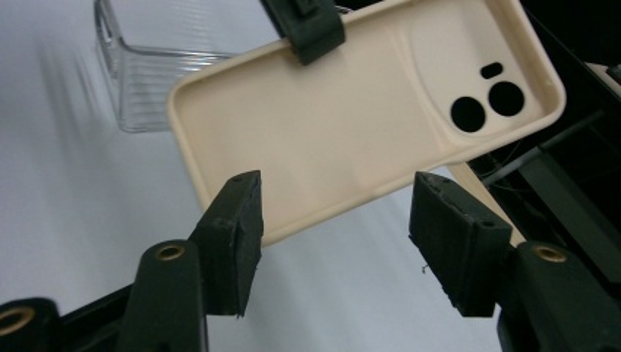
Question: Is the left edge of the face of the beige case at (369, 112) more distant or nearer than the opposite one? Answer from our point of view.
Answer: Nearer.

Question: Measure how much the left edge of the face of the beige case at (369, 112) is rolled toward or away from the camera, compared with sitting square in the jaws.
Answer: 4° toward the camera.

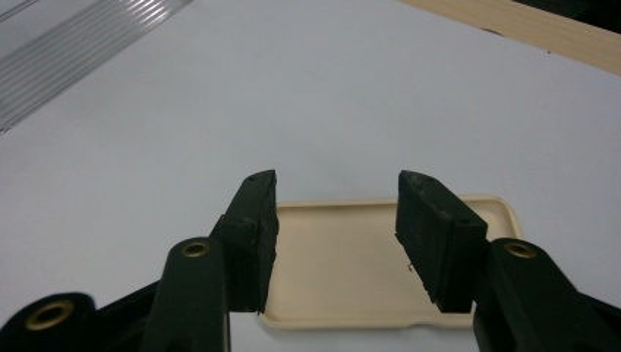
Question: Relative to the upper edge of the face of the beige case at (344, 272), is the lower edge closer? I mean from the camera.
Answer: Yes.

